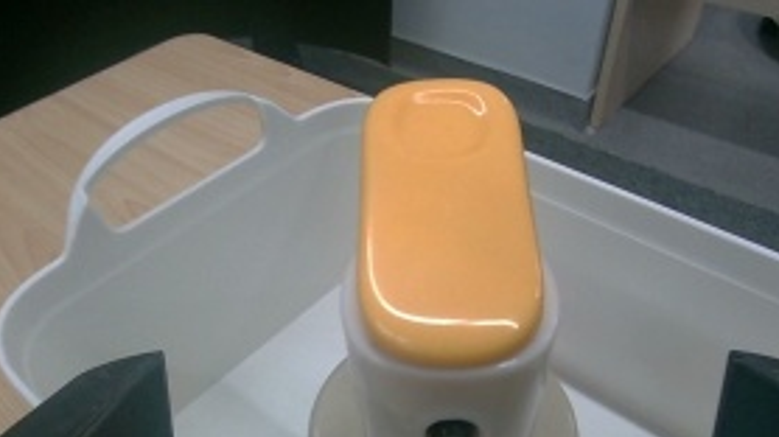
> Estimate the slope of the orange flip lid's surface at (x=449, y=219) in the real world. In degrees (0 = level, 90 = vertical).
6°
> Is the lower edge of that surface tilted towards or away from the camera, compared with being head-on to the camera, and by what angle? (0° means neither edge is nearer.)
towards the camera by 44°
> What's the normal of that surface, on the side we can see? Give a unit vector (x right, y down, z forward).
[-0.05, -0.70, -0.71]
